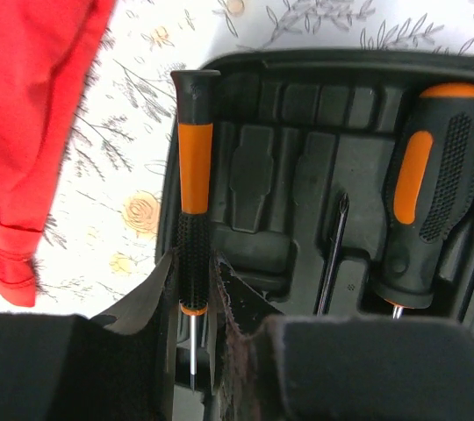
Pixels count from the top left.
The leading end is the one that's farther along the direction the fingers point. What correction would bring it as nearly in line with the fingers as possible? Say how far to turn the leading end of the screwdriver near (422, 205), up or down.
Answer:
turn it 58 degrees down
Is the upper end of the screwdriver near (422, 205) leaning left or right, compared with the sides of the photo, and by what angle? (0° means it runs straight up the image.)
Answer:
12 degrees right
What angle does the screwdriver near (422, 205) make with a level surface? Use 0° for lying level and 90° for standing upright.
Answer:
4 degrees
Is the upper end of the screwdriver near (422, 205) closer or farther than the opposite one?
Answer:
closer
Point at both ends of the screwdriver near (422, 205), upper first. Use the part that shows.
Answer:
(448, 83) and (397, 319)
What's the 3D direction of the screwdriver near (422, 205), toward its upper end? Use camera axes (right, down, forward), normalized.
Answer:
x=0.03, y=-0.95, z=-0.30
